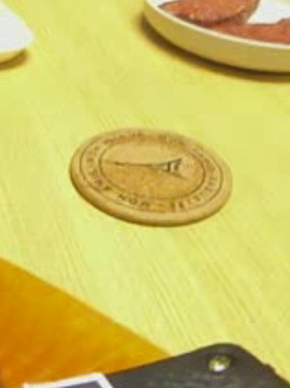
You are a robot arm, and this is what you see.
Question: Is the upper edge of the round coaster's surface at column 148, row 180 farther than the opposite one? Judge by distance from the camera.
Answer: Yes

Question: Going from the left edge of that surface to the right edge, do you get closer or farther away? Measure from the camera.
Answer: Farther away

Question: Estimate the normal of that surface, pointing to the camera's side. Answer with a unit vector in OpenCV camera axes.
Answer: (0.25, -0.70, -0.67)

